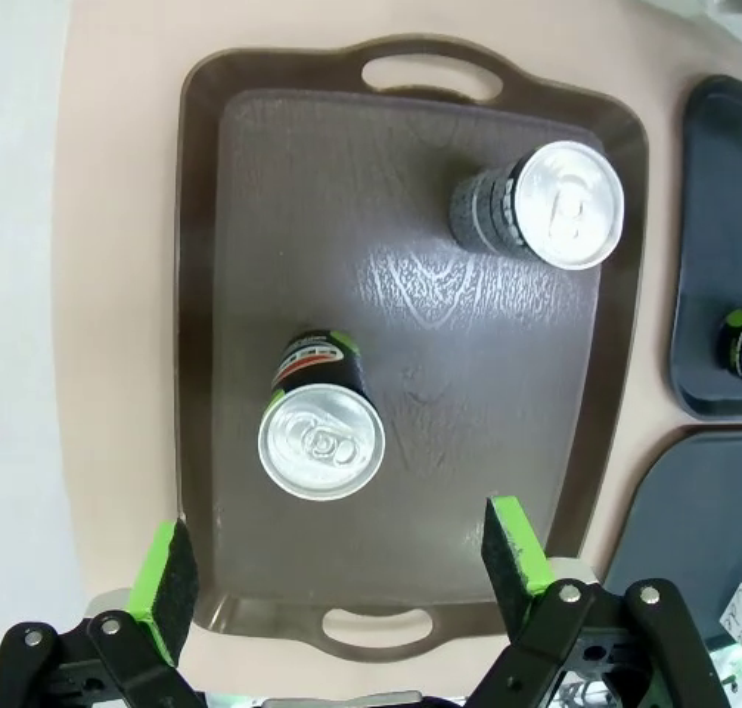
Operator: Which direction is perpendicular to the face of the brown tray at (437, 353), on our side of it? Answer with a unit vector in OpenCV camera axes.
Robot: x=0.11, y=0.24, z=-0.96
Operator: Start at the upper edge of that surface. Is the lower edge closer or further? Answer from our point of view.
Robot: Further
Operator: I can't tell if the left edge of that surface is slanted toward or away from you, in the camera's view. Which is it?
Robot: Toward
